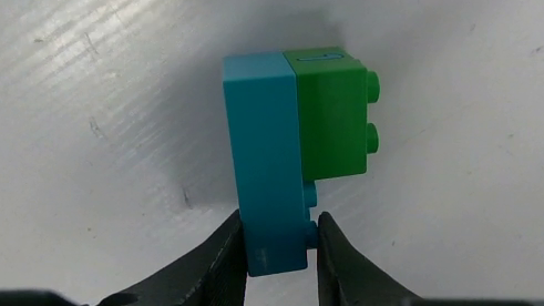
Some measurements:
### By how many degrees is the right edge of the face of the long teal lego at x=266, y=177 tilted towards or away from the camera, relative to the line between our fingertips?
7 deg away from the camera

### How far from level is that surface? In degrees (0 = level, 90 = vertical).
3 deg

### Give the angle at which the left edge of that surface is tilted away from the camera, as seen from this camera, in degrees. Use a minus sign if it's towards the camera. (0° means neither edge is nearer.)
-3

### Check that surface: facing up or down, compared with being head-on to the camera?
down

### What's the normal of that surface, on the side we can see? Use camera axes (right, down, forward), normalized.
(0.06, 0.39, -0.92)

